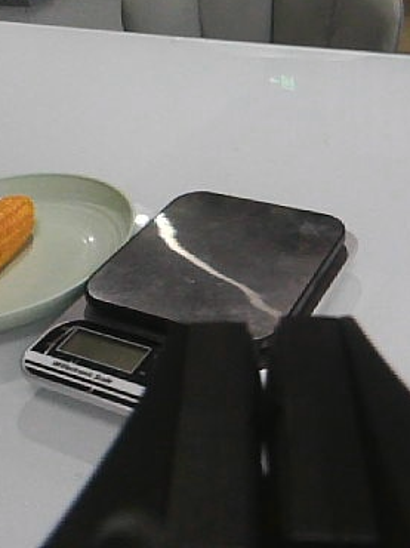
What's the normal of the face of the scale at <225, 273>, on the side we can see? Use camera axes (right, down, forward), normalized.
[-0.10, -0.80, -0.59]
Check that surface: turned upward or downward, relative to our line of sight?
Upward
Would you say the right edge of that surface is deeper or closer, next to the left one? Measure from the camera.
Closer
